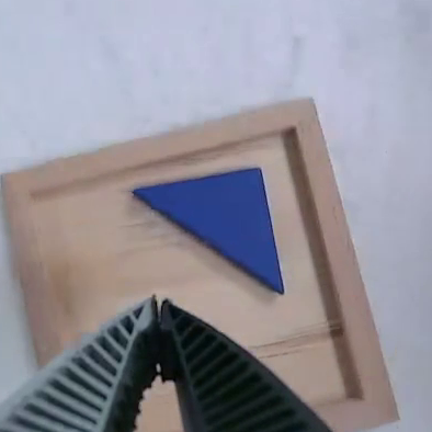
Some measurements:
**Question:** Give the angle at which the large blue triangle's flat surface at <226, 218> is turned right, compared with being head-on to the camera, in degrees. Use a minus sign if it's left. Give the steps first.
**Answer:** Normal (right, down, forward): [-0.01, -0.11, -0.99]
Result: 0

